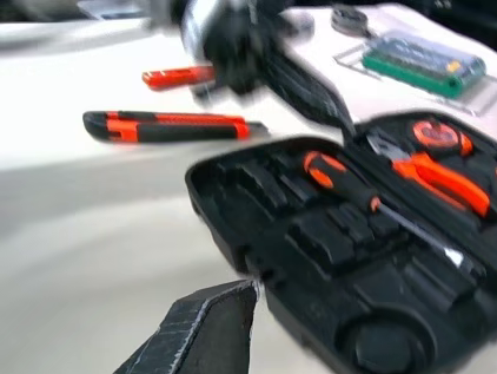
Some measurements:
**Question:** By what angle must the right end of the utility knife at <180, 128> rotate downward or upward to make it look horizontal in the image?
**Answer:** 0 deg

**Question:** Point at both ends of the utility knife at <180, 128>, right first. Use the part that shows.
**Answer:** <266, 128> and <84, 128>

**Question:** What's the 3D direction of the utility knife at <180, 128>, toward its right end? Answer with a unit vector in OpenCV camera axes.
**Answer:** (0.99, -0.07, 0.13)

